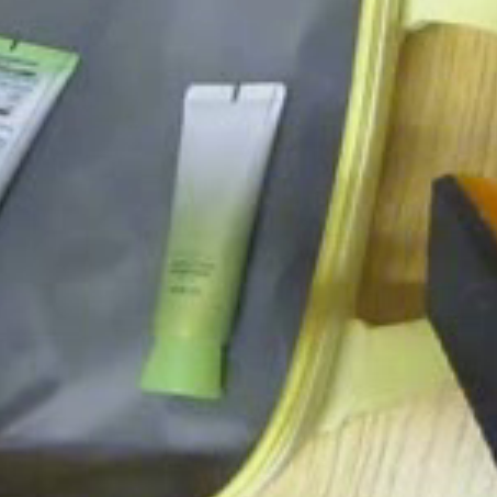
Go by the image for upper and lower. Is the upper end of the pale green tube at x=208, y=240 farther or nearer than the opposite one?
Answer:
Farther
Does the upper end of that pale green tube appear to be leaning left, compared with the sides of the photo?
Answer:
Nope
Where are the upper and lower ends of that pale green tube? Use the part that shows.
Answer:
x=234, y=82 and x=178, y=397
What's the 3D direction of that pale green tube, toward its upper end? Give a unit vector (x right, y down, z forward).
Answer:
(0.13, -0.98, 0.13)
